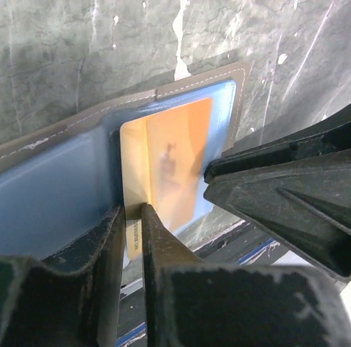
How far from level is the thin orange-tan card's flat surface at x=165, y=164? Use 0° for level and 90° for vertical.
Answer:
3 degrees
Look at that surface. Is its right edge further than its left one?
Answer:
yep
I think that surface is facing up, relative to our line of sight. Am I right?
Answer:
nope
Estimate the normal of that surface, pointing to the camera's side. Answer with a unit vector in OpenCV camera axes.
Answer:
(0.66, 0.44, -0.61)
